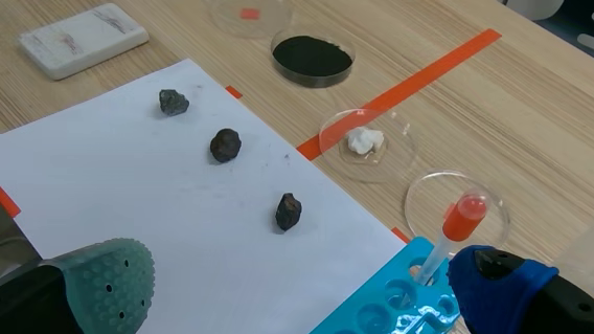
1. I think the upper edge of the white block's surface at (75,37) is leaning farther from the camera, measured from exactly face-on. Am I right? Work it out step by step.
Normal (right, down, forward): (0.04, -0.64, -0.77)
Result: Yes
